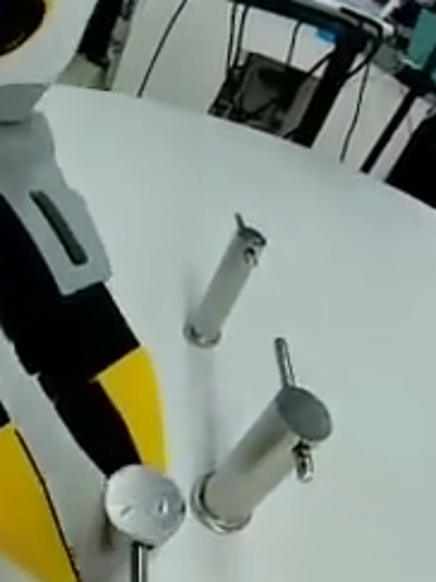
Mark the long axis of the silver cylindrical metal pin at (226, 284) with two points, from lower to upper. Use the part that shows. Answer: (195, 344) and (256, 224)
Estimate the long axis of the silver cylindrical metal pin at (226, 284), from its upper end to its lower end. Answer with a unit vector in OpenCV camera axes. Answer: x=-0.36, y=0.72, z=0.59
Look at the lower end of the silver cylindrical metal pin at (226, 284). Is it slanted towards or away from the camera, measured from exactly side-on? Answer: Away
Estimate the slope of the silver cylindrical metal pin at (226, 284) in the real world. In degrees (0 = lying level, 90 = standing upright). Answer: 89 degrees
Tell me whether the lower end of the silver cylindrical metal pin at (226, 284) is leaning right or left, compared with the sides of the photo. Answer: Left
